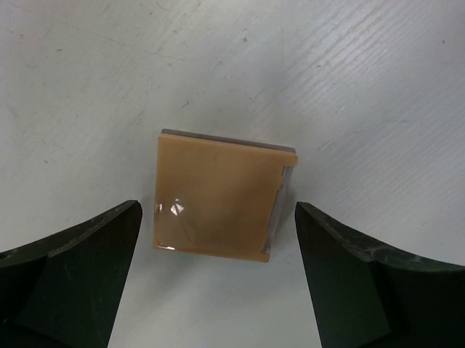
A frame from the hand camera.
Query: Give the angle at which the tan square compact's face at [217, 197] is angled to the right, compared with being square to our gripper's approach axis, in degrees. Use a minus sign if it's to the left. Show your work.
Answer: Normal (right, down, forward): (0.01, 0.38, -0.92)
Fingers: (0.00, -0.77, 0.64)
Result: 0
